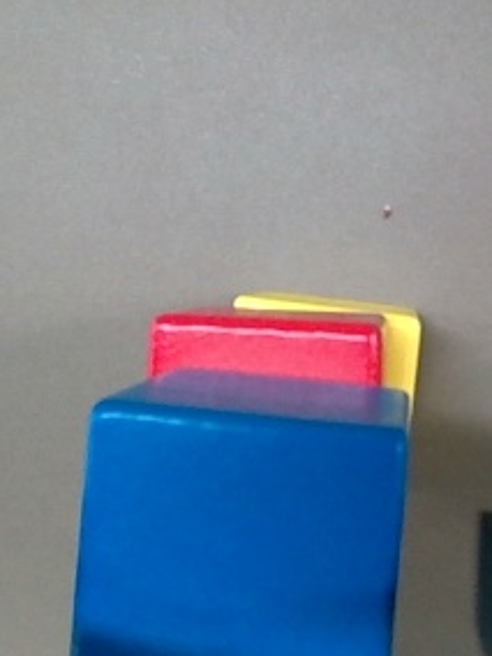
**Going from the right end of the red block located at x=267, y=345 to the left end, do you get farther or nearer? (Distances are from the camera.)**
farther

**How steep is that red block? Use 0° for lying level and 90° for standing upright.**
2 deg

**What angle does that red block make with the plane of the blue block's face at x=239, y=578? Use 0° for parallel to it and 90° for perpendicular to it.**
1 deg

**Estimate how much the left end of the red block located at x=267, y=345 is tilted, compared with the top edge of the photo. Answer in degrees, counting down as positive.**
-3

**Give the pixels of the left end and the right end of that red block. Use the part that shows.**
x=150, y=339 and x=382, y=350

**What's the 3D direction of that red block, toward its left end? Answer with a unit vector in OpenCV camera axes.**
x=-0.98, y=-0.05, z=0.20

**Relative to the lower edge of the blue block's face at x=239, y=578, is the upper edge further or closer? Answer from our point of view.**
closer

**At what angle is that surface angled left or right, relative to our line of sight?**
left by 11 deg

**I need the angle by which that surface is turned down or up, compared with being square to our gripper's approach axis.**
up by 10 deg

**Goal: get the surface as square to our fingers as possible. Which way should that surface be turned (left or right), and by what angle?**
turn it right by 8 deg

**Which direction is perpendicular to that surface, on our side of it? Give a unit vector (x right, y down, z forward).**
x=-0.18, y=0.07, z=-0.98

